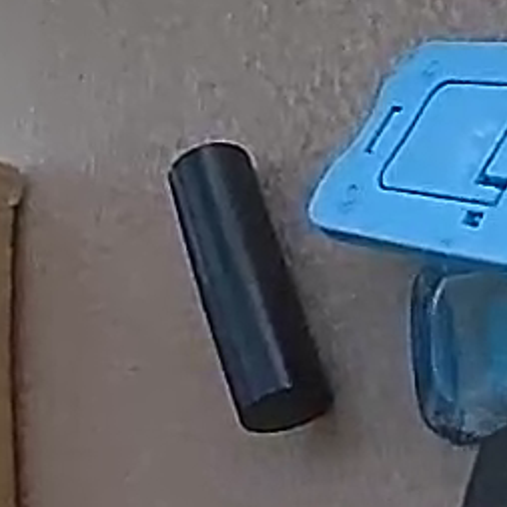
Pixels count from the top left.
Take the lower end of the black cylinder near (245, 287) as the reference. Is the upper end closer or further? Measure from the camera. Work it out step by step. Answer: Ends: upper (203, 143); lower (292, 430)
Axis, lower to upper (right, down, forward): [-0.25, -0.83, 0.50]
Result: further
